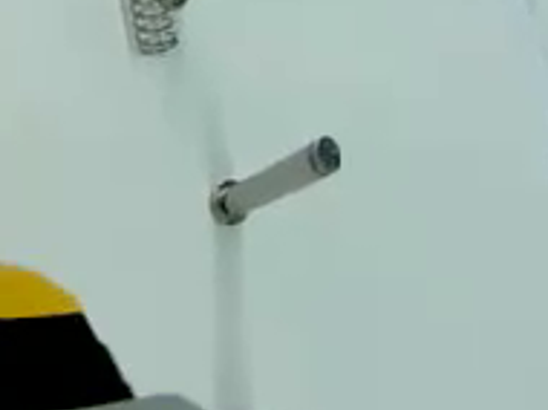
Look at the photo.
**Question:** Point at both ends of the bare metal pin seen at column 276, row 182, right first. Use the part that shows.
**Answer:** column 338, row 149 and column 212, row 211

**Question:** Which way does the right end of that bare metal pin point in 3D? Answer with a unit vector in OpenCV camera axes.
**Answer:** x=0.60, y=-0.22, z=-0.77

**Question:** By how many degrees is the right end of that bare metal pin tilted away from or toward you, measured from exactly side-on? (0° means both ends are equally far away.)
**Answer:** 50 degrees toward me

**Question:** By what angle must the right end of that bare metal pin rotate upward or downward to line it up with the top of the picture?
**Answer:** turn it 26 degrees downward

